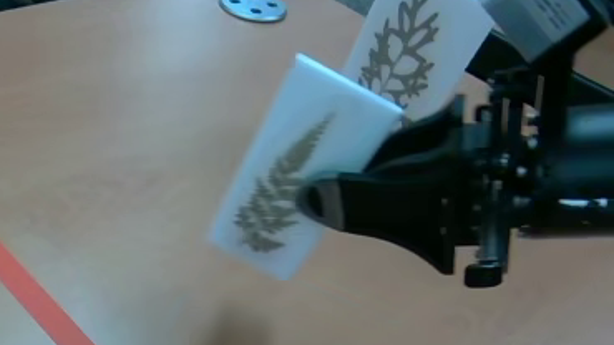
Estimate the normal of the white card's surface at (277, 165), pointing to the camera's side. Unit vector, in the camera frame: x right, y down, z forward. (-0.13, 0.41, -0.90)
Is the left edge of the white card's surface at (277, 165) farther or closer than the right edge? farther
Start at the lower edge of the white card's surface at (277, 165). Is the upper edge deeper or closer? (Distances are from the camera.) closer
